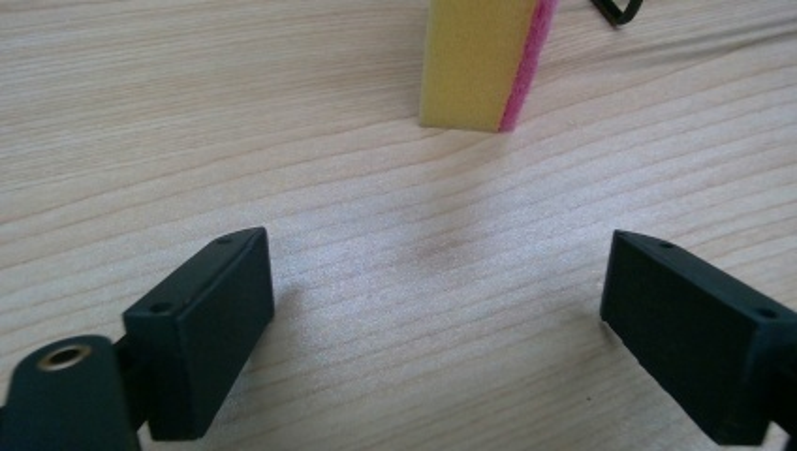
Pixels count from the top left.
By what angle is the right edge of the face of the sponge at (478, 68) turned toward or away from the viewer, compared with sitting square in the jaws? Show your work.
Normal (right, down, forward): (-0.14, 0.87, -0.48)
Line between the fingertips: (1.00, 0.00, 0.00)
Result: 8° toward the viewer.
